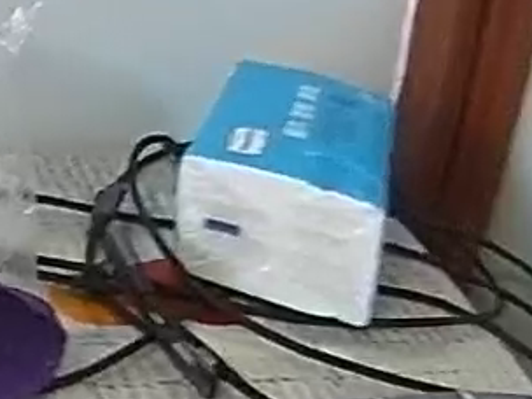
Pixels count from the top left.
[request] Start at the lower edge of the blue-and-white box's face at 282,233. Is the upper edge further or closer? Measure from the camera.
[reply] closer
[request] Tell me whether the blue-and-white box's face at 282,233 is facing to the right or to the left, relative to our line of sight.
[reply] left
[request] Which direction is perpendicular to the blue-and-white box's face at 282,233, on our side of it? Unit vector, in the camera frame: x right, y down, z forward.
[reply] [-0.15, 0.35, -0.93]
